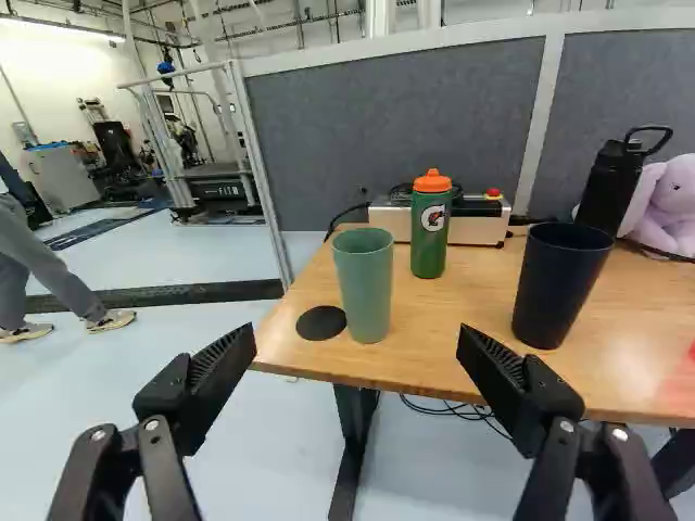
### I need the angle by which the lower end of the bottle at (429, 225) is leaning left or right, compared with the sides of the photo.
left by 4°

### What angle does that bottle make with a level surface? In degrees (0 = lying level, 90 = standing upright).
89°

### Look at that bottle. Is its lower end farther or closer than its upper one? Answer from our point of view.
farther

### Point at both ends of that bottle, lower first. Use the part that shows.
(426, 278) and (433, 168)

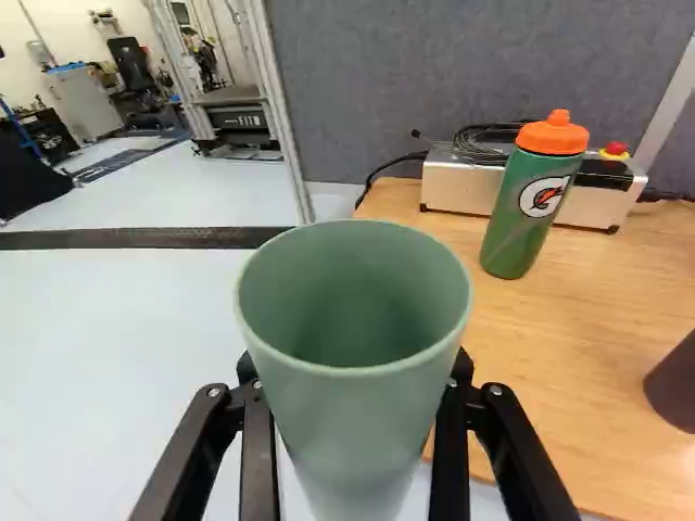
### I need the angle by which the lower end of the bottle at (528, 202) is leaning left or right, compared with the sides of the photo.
left by 21°

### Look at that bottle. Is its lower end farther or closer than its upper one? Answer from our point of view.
farther

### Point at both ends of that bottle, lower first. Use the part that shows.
(499, 277) and (562, 109)

